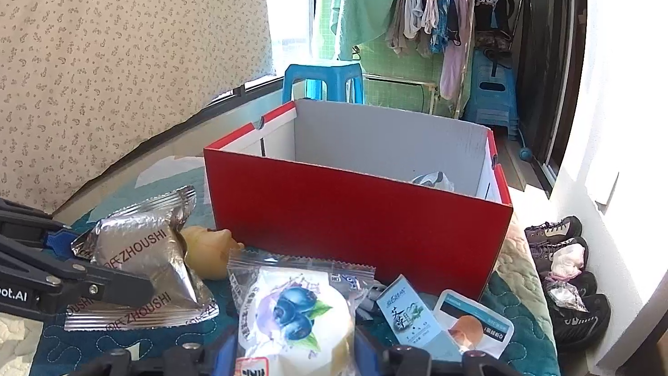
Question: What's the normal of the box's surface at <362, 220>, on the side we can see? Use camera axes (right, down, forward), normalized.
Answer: x=-0.33, y=0.47, z=-0.82

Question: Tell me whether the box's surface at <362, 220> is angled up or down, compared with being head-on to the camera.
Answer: down

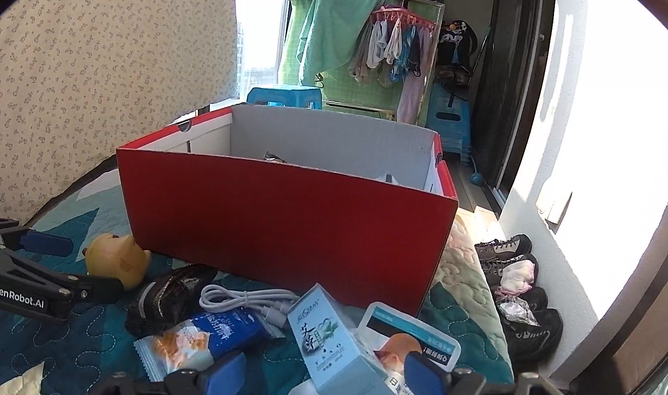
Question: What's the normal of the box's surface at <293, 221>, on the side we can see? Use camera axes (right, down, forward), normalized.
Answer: x=-0.25, y=0.42, z=-0.87

